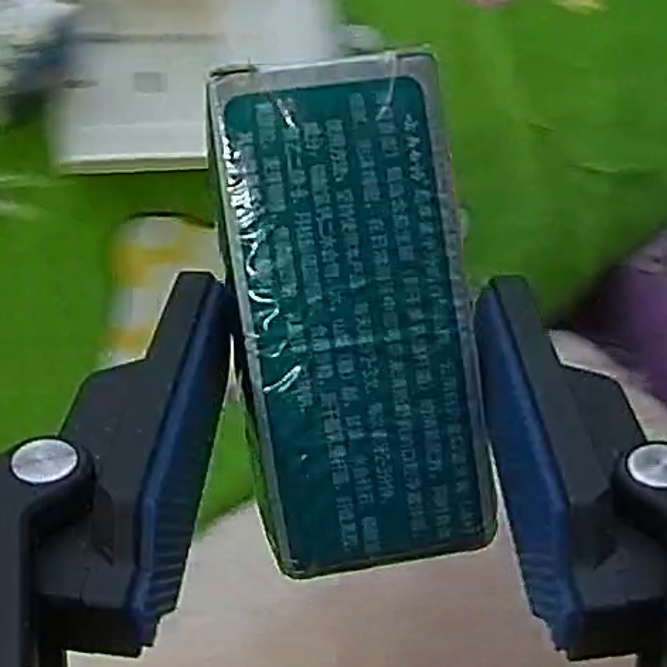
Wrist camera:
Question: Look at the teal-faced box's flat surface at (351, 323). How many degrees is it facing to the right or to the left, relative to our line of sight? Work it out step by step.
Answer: Normal (right, down, forward): x=0.12, y=0.13, z=-0.98
Result: To the right by 8°.

